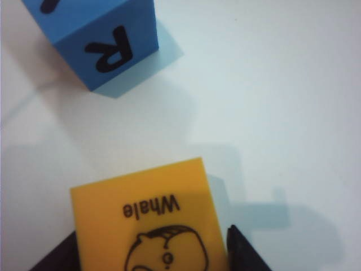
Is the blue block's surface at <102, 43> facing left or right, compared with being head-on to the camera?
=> Right
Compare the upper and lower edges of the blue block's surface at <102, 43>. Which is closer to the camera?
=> The upper edge
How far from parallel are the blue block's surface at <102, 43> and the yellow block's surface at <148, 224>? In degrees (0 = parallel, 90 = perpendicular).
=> 89°
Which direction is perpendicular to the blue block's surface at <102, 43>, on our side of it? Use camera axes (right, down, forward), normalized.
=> [0.56, 0.80, -0.19]
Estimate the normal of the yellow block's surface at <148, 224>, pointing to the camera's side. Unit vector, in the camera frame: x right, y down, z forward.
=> [0.02, -0.23, -0.97]
